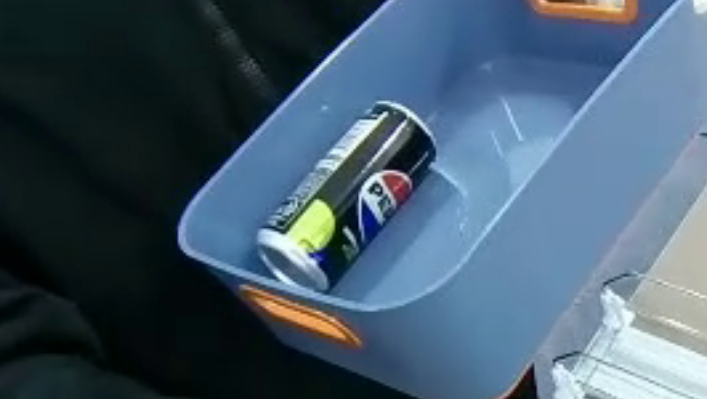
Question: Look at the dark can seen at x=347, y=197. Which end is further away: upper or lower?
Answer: upper

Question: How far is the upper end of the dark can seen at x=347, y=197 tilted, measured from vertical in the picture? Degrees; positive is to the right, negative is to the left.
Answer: 39

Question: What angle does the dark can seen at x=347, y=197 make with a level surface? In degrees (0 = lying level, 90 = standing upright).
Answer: 0°

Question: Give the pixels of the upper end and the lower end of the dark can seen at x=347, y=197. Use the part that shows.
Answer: x=416, y=116 and x=281, y=281

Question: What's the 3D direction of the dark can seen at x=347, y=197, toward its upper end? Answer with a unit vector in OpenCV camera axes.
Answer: [0.58, -0.72, 0.38]

